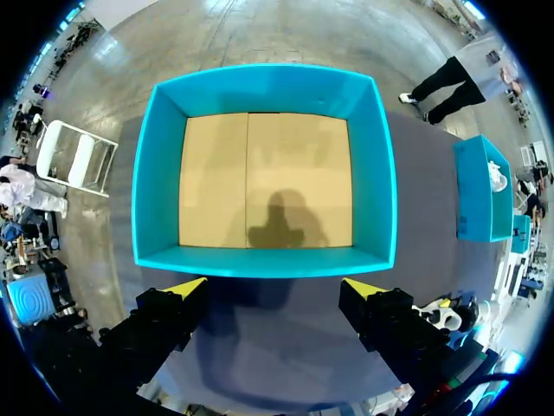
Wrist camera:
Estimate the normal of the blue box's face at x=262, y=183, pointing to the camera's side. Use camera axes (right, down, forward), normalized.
(0.01, -0.02, -1.00)
